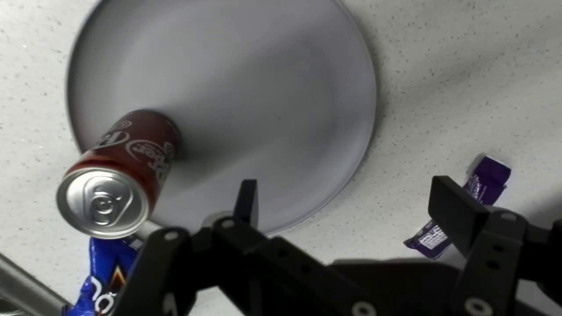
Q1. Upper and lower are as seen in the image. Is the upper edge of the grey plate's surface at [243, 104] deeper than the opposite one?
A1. no

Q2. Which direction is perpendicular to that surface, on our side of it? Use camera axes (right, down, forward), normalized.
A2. (0.14, 0.44, -0.89)

